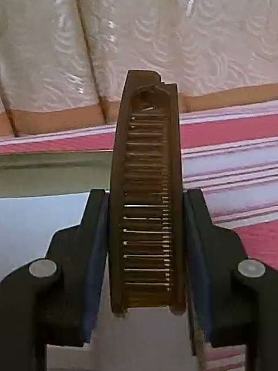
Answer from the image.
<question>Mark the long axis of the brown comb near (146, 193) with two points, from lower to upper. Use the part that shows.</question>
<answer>(145, 315) and (147, 70)</answer>
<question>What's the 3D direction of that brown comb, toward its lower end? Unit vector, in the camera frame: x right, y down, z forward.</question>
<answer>(-0.02, 0.88, -0.48)</answer>
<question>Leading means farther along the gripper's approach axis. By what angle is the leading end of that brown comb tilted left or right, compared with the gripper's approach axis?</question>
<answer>1° right</answer>
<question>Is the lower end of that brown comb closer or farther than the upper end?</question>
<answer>Closer</answer>
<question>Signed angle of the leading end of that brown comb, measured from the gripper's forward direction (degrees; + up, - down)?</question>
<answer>34</answer>
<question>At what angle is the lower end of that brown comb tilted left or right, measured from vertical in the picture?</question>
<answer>0°</answer>
